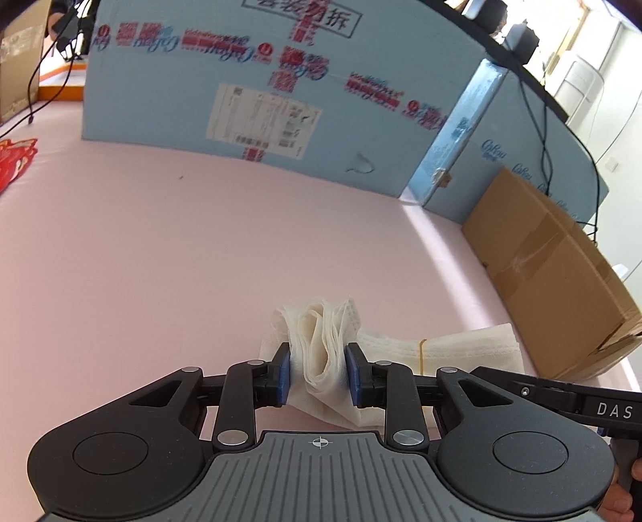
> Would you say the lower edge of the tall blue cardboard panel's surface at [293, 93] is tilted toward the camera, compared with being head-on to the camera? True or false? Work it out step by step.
Normal (right, down, forward): [0.19, 0.70, -0.69]
Result: False.
